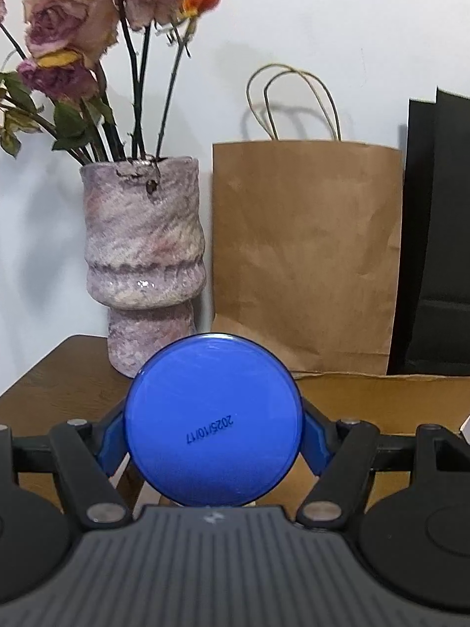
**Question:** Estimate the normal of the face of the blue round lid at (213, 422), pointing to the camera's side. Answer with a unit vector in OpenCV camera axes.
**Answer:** [0.04, -0.15, -0.99]

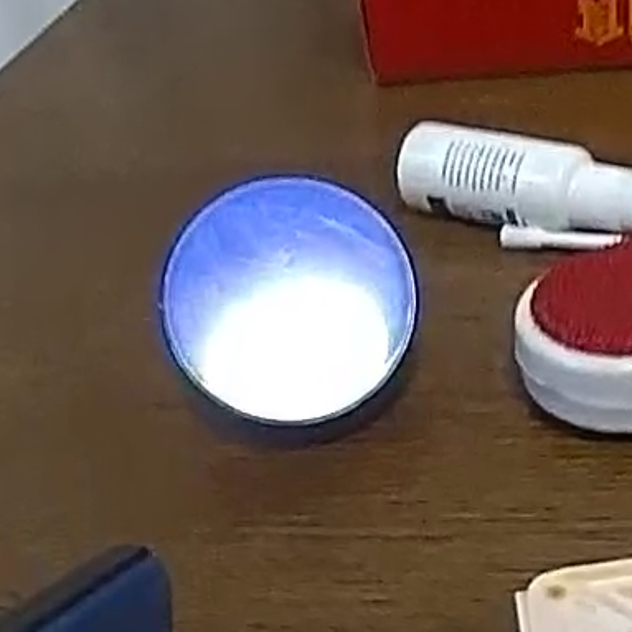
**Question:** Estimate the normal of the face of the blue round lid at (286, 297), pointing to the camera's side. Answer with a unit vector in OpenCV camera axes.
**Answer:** [-0.01, -0.32, -0.95]

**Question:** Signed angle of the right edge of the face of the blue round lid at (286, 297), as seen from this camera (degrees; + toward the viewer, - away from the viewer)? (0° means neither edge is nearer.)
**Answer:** 2

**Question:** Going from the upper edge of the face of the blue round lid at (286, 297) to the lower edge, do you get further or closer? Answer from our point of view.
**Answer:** closer

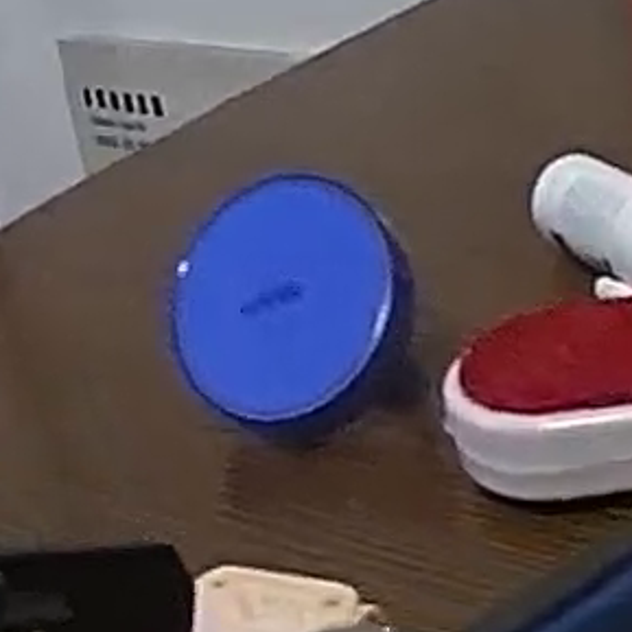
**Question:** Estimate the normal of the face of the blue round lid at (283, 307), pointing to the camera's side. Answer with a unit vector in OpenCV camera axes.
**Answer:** [-0.38, -0.38, -0.84]

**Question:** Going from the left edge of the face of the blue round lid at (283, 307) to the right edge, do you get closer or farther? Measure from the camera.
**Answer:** closer

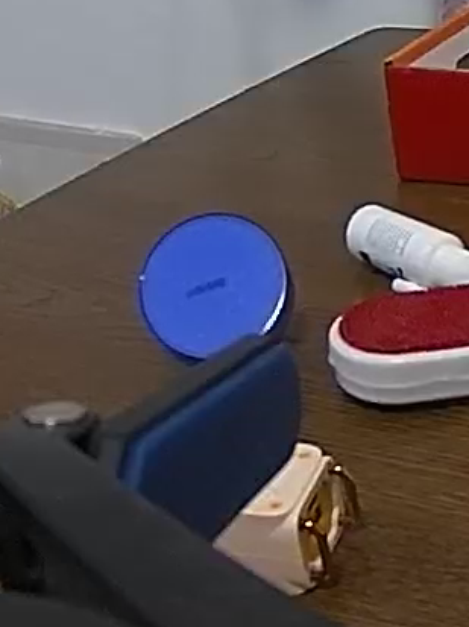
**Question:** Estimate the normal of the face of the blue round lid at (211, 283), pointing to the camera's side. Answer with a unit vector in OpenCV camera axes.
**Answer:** [-0.23, -0.38, -0.90]

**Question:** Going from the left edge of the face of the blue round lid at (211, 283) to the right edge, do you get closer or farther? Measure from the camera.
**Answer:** closer

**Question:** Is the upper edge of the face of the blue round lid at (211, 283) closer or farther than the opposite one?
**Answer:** farther

